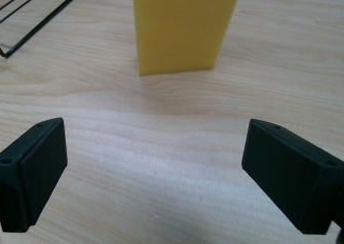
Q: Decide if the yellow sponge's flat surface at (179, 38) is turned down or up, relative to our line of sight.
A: down
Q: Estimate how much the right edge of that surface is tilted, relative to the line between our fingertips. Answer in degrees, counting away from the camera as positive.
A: 4
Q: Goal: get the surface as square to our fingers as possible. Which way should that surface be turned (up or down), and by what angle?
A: turn it up by 44 deg
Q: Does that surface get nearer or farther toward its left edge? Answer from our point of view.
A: nearer
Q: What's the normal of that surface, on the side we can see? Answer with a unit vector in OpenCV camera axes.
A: (0.13, 0.88, -0.45)
